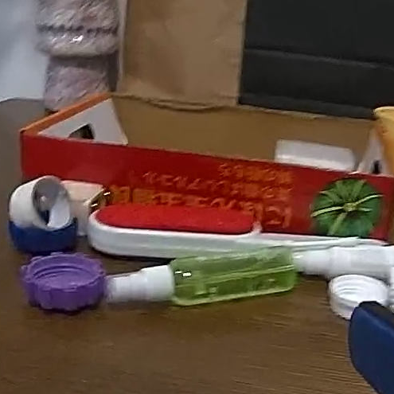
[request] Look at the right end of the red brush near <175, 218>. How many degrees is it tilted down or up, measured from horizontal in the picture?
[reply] 3° down
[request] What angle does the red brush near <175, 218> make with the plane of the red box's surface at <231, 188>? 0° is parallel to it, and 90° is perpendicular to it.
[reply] 14°
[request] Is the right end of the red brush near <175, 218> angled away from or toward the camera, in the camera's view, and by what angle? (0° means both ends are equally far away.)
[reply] 1° away from the camera
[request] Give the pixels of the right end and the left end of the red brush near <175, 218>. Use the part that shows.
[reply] <255, 223> and <95, 213>
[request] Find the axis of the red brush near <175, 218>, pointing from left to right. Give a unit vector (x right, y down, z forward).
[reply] (1.00, 0.06, 0.05)
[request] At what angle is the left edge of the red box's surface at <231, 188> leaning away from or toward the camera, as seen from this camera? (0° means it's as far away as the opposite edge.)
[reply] 9° away from the camera
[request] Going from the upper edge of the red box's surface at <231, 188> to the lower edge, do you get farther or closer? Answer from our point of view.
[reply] farther
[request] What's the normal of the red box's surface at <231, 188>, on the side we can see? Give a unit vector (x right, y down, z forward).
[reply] (-0.21, 0.34, -0.92)
